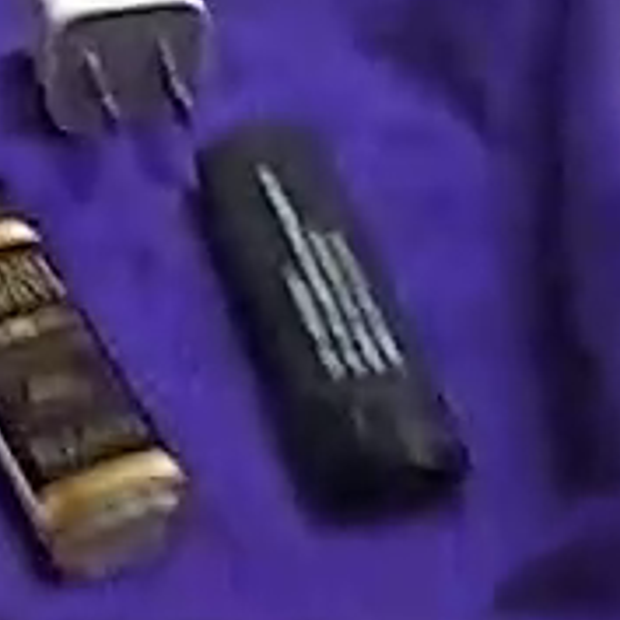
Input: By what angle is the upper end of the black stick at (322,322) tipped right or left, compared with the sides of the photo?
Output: Left by 23°
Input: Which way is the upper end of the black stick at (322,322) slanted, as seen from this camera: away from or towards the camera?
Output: Away
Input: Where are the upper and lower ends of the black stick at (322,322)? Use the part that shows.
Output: (240,127) and (402,518)
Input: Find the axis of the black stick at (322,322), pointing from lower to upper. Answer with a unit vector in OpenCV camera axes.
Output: (-0.27, -0.67, 0.69)
